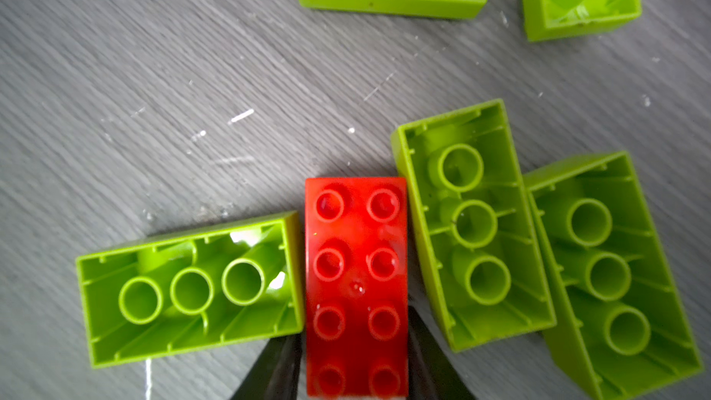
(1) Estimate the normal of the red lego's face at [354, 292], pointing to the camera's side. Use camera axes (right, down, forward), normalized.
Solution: x=0.00, y=0.07, z=-1.00
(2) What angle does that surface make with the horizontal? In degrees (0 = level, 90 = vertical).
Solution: 2 degrees
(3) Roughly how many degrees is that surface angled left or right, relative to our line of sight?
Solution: 0 degrees
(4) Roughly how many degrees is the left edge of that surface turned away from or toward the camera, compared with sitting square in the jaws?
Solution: 1 degree away
